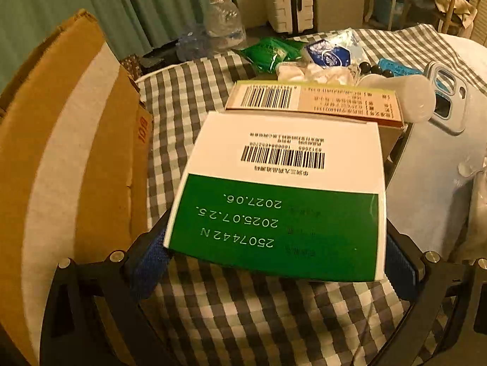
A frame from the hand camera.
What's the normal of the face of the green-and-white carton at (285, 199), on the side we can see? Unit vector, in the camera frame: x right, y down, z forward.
(-0.21, -0.38, -0.90)
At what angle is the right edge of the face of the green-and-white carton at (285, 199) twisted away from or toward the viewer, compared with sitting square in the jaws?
toward by 6 degrees
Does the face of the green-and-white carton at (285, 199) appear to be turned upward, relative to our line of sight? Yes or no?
yes
